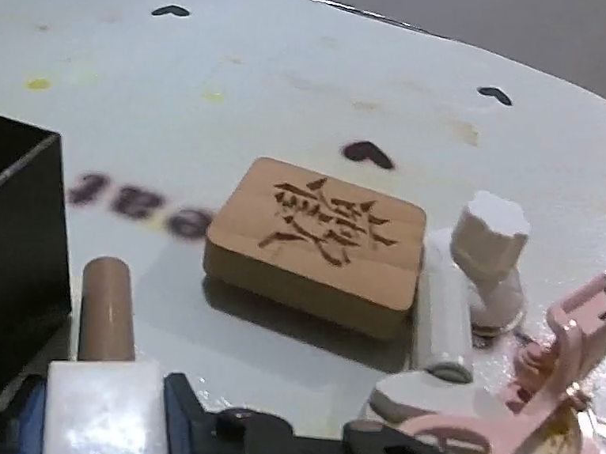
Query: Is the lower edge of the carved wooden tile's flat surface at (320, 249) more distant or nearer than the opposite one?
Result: Nearer
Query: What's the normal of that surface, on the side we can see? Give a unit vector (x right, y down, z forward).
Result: x=0.19, y=-0.77, z=-0.60
